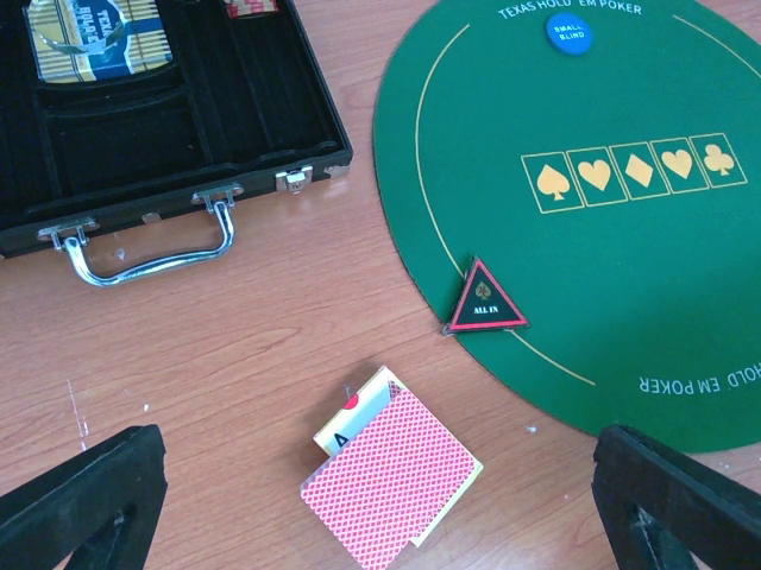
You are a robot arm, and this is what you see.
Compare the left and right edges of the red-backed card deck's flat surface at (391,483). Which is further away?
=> The right edge
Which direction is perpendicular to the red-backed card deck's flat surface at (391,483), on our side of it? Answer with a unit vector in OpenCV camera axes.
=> [0.23, -0.28, -0.93]
